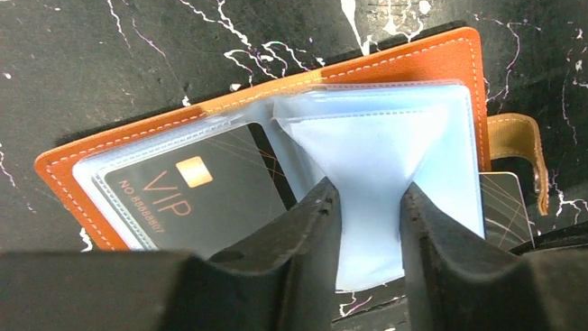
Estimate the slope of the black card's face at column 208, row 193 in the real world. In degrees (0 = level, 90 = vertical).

4°.

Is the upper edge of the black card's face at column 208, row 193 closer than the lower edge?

Yes.

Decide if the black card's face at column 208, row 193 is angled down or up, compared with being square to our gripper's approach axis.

Up.

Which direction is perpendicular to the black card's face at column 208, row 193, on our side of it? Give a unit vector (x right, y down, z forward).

x=-0.01, y=0.49, z=-0.87

